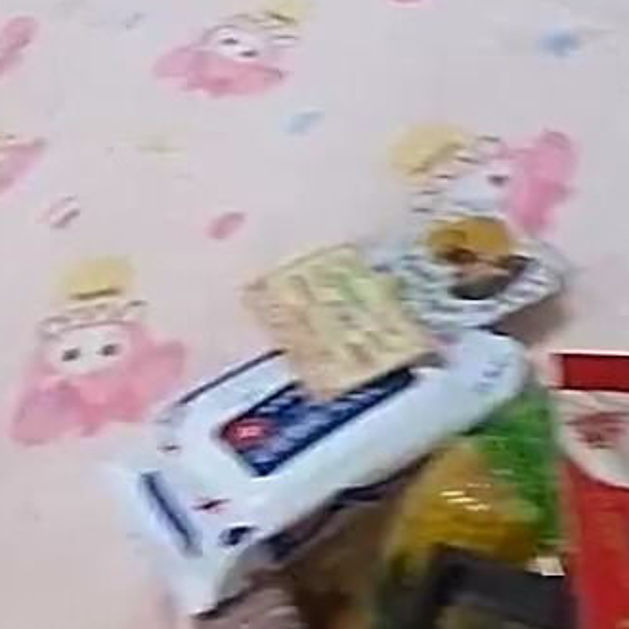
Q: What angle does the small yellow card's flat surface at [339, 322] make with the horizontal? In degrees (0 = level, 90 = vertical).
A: 13°
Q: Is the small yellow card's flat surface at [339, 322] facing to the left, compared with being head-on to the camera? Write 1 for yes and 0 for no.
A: 1
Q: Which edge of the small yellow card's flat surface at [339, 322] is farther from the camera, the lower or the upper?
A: the upper edge
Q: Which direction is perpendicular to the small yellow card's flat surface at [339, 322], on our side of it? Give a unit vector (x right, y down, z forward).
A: [-0.23, -0.85, -0.47]
